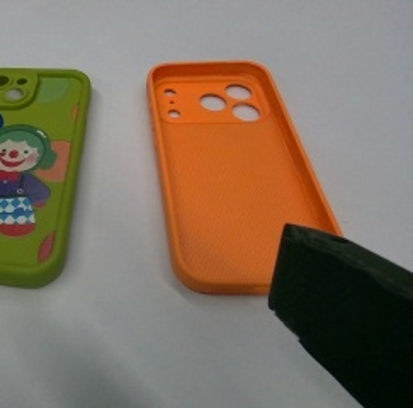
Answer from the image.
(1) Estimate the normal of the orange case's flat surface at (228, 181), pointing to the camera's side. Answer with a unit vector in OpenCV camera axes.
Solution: x=0.21, y=-0.58, z=-0.78
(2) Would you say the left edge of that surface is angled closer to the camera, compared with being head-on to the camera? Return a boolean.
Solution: true
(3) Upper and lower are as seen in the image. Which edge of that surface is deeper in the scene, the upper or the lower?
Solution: upper
